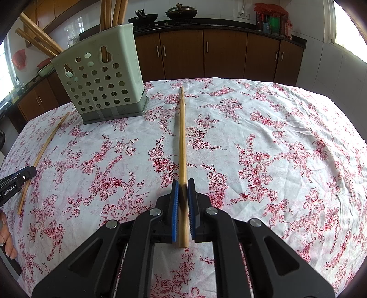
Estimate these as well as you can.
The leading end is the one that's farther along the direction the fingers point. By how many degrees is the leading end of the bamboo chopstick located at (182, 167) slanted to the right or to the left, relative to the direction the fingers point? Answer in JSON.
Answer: {"direction": "left", "degrees": 1}
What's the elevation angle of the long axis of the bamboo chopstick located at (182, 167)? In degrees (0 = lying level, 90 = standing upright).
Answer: 0°
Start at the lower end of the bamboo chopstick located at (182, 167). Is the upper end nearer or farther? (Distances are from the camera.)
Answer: farther
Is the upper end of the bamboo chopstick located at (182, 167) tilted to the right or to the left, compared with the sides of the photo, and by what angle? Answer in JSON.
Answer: {"direction": "left", "degrees": 1}
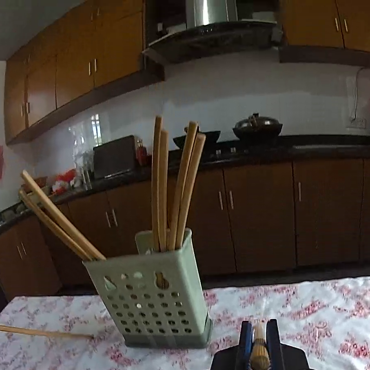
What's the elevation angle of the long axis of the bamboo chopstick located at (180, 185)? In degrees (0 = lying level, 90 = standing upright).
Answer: 63°
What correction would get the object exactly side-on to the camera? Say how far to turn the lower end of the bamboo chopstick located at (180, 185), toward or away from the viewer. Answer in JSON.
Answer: {"turn": "toward", "degrees": 30}
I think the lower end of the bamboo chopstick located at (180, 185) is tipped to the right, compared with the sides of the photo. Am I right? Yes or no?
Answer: no
